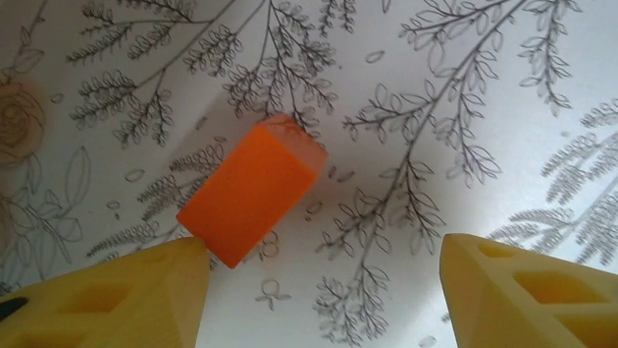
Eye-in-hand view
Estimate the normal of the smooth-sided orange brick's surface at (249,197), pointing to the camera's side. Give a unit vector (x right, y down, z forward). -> [-0.04, 0.28, -0.96]
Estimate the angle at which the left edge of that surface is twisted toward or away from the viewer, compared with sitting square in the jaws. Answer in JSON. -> {"direction": "away", "degrees": 1}
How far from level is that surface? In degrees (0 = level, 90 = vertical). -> 6 degrees.
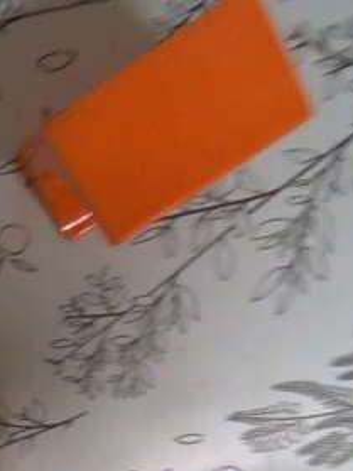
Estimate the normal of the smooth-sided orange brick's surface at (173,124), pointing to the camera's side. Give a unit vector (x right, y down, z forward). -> [0.36, 0.01, -0.93]
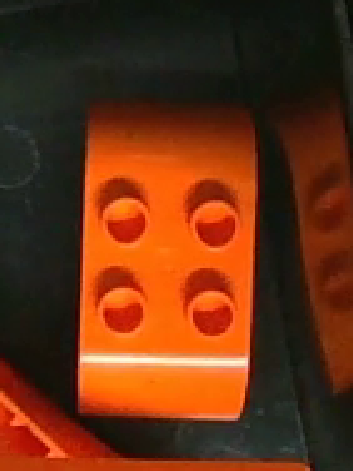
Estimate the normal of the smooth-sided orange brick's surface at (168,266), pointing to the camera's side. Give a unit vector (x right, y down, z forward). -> [0.02, 0.03, -1.00]
